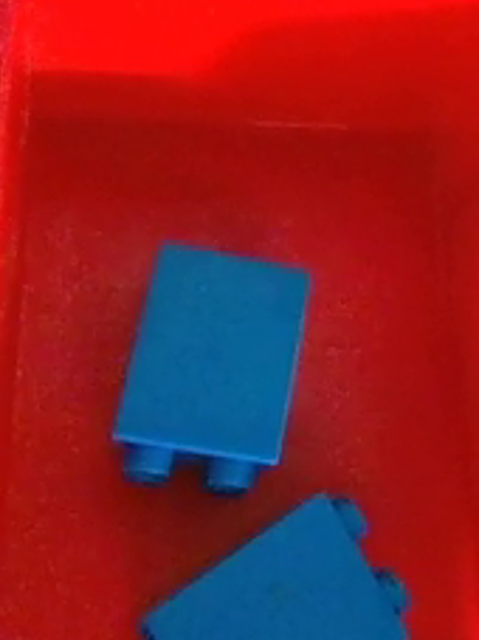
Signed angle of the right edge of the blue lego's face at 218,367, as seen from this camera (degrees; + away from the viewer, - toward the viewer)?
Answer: 7
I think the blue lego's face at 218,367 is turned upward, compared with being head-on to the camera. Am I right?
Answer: Yes
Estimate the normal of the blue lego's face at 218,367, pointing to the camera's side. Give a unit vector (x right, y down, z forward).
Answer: (0.14, -0.22, -0.97)
